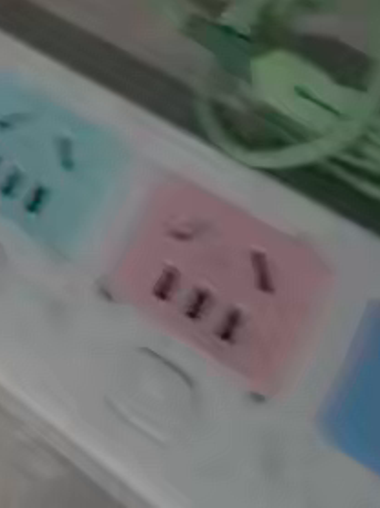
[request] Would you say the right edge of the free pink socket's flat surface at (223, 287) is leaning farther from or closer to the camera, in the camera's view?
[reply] Closer to the camera.
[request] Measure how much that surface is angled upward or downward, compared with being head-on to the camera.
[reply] Upward by 22°.
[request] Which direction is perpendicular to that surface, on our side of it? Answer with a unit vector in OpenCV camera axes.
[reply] x=-0.15, y=-0.38, z=-0.91
